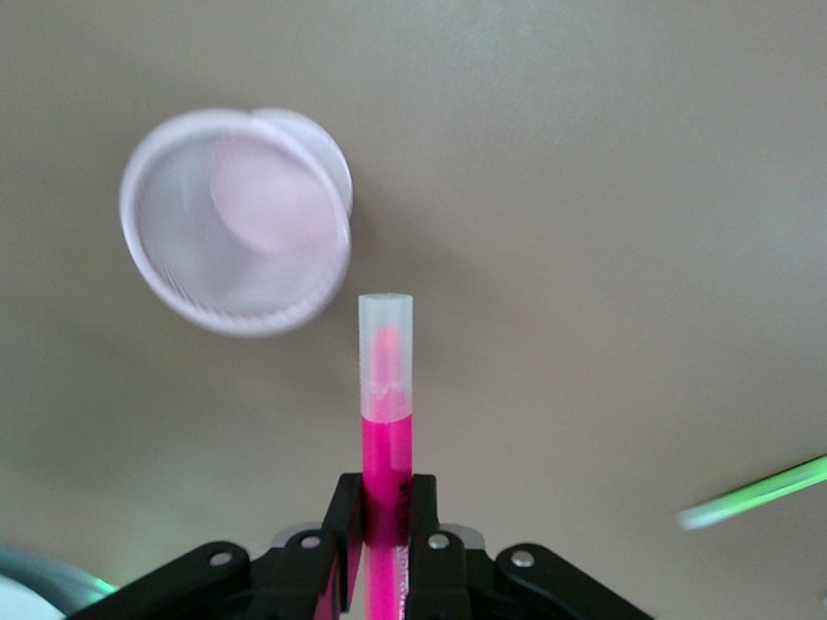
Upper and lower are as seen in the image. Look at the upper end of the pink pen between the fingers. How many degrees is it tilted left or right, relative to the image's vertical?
Left by 1 degree.

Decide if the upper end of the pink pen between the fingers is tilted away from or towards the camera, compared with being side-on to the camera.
Towards.

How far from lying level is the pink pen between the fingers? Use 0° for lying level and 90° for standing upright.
18 degrees.

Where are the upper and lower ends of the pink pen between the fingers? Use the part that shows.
384,293 and 388,619

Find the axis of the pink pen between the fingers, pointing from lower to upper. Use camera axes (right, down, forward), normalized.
(-0.01, -0.99, -0.11)

